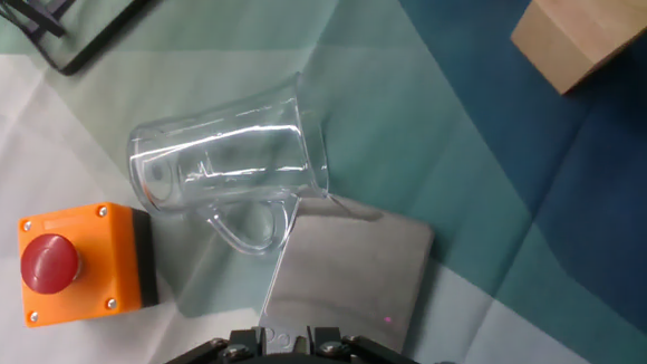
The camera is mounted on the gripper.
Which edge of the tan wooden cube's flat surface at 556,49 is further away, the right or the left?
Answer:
the left edge
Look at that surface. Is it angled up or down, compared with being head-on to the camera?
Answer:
down
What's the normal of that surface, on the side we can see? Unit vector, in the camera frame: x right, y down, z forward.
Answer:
x=-0.81, y=0.59, z=0.00
